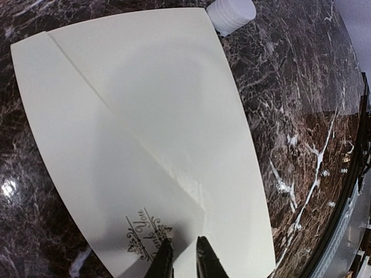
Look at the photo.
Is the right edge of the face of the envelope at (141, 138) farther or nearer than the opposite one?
farther

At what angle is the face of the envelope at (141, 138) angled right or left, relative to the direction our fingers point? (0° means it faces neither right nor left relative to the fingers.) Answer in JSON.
{"direction": "right", "degrees": 32}

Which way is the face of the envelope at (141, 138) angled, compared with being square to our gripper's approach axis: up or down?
up

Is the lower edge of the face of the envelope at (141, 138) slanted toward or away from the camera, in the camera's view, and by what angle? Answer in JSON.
{"direction": "toward", "degrees": 1}

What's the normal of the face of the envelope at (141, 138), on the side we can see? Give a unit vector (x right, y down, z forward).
[0.50, -0.02, -0.86]

